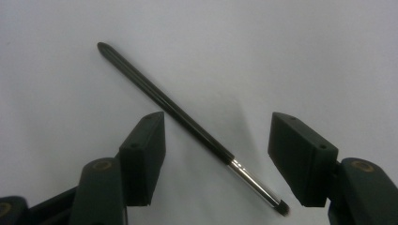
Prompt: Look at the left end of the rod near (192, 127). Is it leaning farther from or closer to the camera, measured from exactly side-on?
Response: closer

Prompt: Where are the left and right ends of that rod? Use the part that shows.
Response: (98, 43) and (288, 213)

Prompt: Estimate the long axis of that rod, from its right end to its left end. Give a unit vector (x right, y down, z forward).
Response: x=-0.73, y=-0.67, z=-0.14

